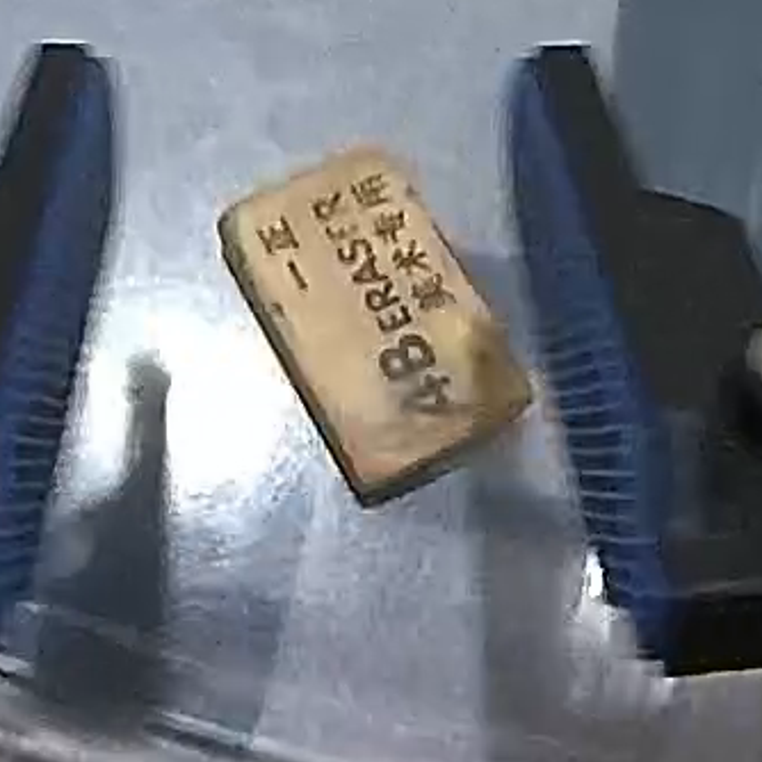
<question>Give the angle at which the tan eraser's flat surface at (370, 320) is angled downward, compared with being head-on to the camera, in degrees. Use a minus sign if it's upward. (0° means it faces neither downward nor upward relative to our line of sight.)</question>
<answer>-14</answer>
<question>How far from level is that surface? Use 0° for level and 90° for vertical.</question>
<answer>2 degrees</answer>
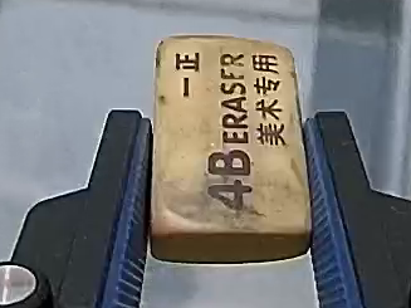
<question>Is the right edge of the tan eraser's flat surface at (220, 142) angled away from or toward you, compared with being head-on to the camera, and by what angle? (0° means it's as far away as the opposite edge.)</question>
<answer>Away by 1 degree</answer>
